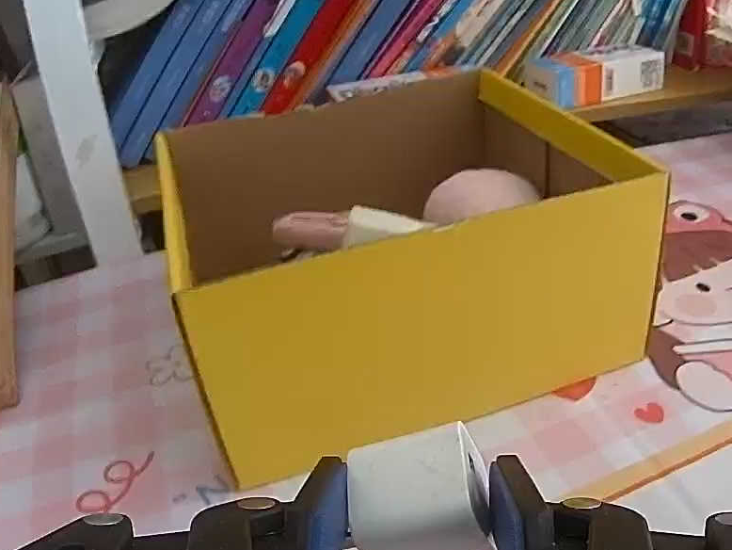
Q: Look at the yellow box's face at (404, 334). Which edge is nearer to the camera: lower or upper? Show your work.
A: Normal (right, down, forward): [0.30, 0.48, -0.82]
Result: The upper edge.
